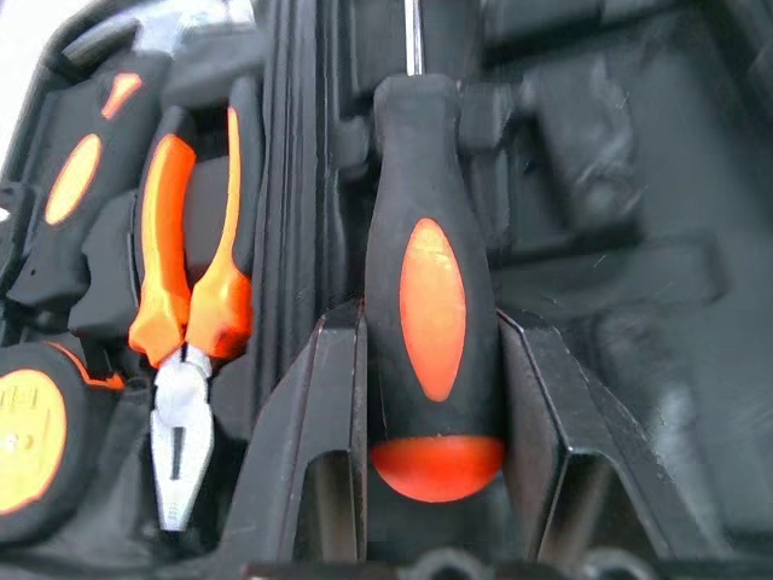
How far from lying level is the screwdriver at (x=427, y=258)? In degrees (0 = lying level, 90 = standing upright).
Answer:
1°
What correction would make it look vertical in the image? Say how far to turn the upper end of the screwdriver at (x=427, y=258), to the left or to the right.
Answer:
turn it 5° right
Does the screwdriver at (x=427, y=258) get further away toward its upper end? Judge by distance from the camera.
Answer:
yes
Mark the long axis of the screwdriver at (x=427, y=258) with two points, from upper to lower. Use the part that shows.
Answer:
(x=406, y=0) and (x=446, y=501)
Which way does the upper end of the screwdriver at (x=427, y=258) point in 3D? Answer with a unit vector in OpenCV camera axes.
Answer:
x=-0.04, y=-0.93, z=0.37
